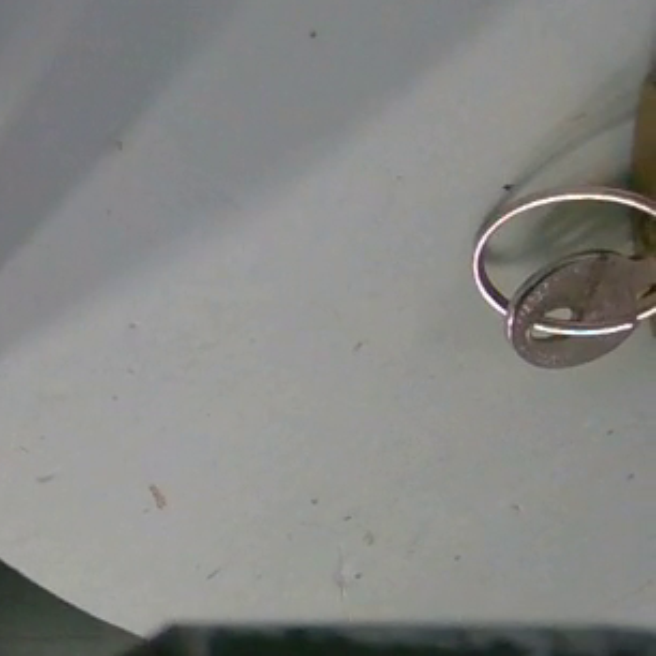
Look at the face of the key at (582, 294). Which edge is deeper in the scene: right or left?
the right edge
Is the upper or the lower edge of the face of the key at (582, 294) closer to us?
the upper edge
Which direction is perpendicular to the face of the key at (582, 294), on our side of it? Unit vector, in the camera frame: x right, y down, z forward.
x=0.28, y=0.53, z=-0.80
